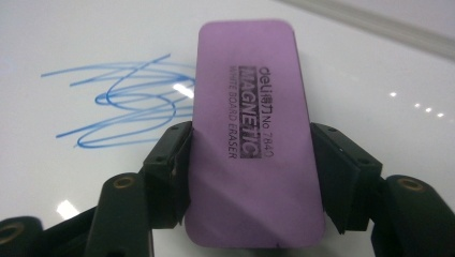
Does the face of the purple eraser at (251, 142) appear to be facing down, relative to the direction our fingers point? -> no
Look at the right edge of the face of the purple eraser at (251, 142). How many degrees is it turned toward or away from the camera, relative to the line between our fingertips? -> toward by 4 degrees
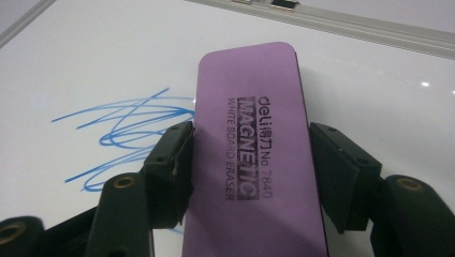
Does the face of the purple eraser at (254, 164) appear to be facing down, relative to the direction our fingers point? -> no
